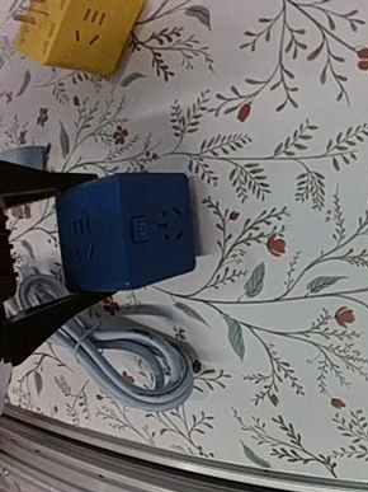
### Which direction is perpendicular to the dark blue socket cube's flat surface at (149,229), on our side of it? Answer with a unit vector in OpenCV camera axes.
(0.75, -0.05, -0.66)

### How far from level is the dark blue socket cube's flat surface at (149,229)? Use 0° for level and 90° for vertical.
87 degrees.

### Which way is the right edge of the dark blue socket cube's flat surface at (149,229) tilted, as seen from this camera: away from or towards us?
Away from us.

